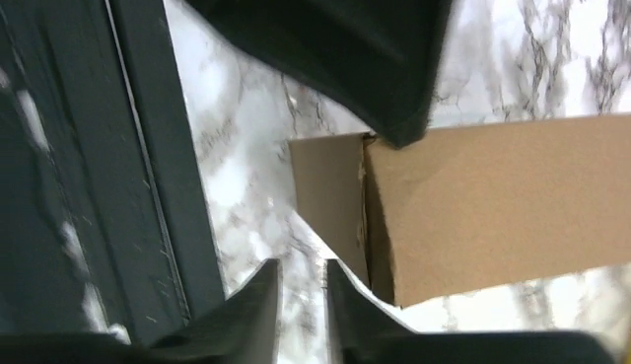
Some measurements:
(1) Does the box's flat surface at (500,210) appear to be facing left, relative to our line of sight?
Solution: no
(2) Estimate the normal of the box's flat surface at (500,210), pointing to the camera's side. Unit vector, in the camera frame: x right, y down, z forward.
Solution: x=0.21, y=-0.11, z=-0.97
